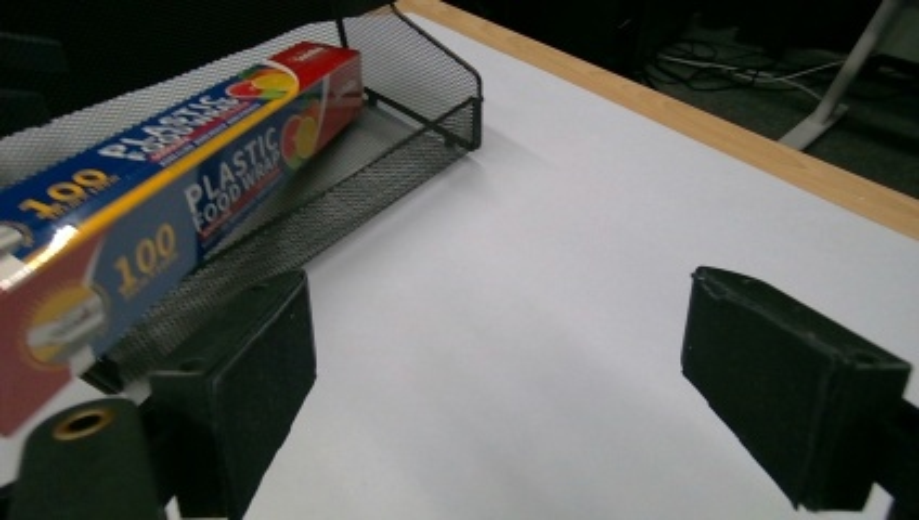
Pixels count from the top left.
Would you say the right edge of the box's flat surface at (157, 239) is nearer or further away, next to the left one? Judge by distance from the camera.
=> further away
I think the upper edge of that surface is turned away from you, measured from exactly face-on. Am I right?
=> nope
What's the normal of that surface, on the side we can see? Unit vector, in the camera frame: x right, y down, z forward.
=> (0.96, 0.21, -0.16)
